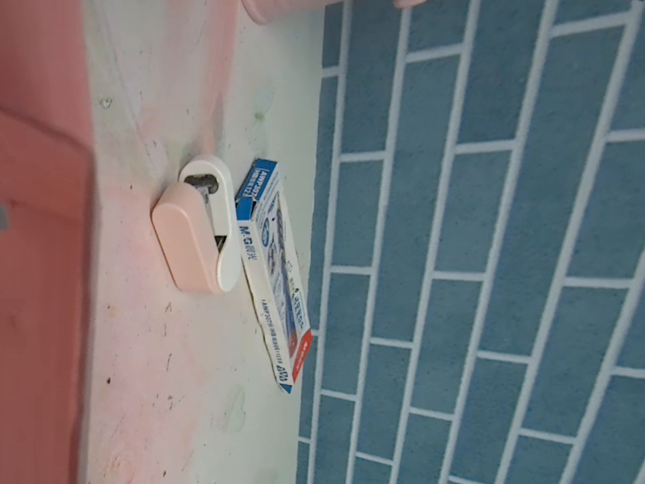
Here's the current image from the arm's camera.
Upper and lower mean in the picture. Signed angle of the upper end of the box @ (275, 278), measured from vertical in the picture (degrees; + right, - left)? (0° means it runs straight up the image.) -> -11
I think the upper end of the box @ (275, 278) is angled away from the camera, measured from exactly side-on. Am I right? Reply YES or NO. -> NO
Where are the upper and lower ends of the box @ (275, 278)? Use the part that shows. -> (253, 160) and (297, 390)
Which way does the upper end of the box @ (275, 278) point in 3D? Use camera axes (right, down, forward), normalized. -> (-0.12, -0.75, -0.65)
